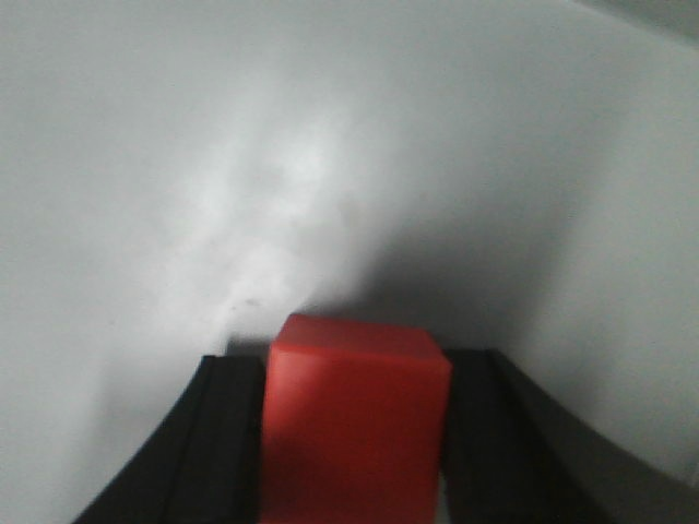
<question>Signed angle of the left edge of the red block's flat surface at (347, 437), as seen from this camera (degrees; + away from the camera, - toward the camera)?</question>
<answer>0</answer>
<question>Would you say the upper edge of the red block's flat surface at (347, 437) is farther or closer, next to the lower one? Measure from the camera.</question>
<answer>closer</answer>
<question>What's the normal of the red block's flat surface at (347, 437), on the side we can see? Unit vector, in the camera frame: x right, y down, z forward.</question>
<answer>(0.01, 0.11, -0.99)</answer>
